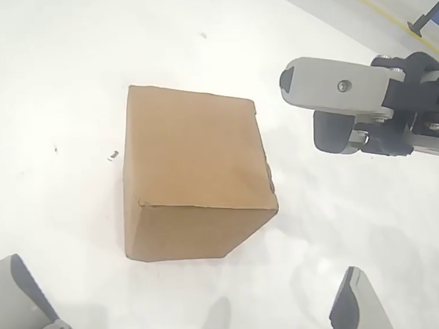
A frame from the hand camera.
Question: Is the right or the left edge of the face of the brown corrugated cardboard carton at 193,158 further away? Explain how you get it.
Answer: Normal (right, down, forward): (0.32, -0.57, -0.75)
Result: Right.

